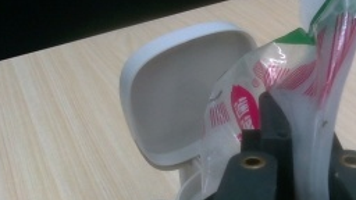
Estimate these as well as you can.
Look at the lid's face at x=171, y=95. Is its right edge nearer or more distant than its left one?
more distant
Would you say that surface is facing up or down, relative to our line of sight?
down
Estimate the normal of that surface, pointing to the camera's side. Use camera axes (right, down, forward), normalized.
[0.51, 0.51, -0.69]
